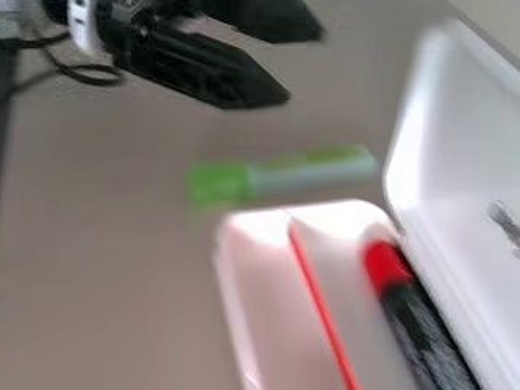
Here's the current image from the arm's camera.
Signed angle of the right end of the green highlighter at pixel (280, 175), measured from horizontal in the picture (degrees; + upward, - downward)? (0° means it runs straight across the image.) 10
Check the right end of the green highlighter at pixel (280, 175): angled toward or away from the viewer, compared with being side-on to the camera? away
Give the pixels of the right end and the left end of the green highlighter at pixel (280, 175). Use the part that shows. (376, 158) and (188, 191)
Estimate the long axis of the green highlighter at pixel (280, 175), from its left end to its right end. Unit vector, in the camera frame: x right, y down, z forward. x=0.96, y=-0.15, z=0.23
